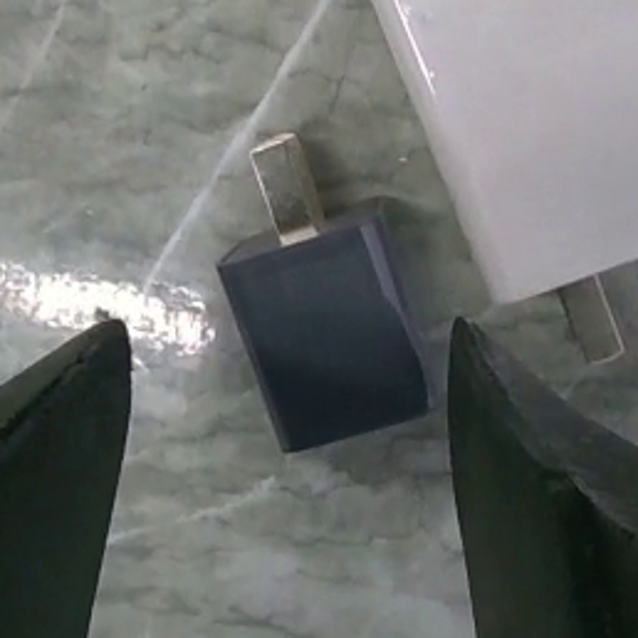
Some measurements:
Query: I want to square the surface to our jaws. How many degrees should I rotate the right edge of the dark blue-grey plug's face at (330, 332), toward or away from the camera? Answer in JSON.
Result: {"turn": "away", "degrees": 4}
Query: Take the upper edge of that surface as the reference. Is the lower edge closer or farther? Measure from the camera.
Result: Farther.
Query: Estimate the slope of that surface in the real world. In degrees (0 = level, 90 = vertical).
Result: 2°.
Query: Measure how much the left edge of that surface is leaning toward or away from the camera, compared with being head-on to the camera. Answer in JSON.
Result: {"direction": "away", "degrees": 5}
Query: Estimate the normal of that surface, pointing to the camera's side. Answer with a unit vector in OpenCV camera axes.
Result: [-0.09, 0.26, -0.96]
